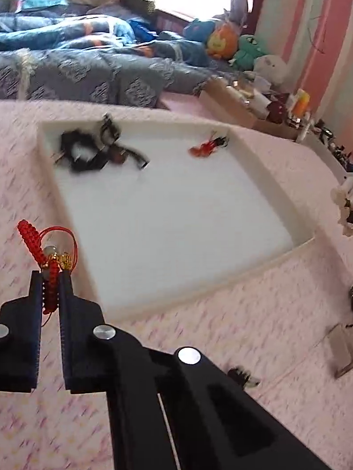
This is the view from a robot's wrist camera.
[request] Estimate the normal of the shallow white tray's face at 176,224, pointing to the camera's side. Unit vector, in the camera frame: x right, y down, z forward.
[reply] [0.43, -0.57, -0.71]
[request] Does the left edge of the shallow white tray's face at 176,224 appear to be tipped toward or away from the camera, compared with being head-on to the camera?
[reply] toward
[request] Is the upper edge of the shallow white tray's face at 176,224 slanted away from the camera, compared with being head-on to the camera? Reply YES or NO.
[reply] YES
